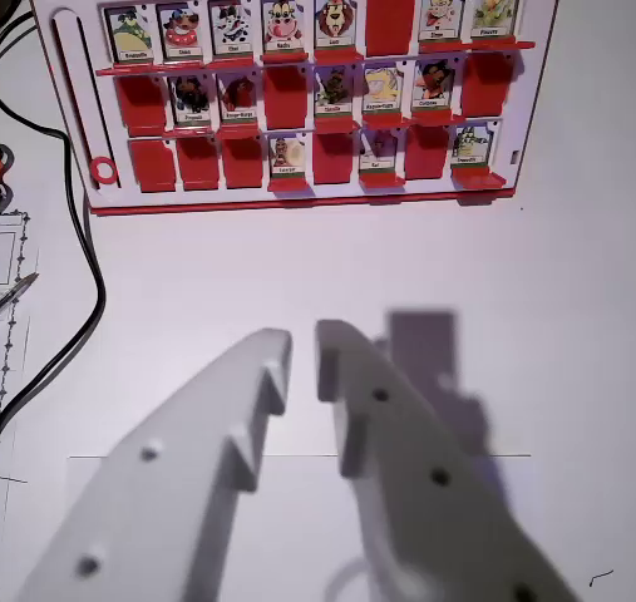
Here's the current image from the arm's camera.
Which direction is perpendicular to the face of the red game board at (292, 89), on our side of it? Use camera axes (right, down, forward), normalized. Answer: (0.08, 0.53, -0.84)
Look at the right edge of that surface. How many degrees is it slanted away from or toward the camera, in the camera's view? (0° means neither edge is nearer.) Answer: 2 degrees away
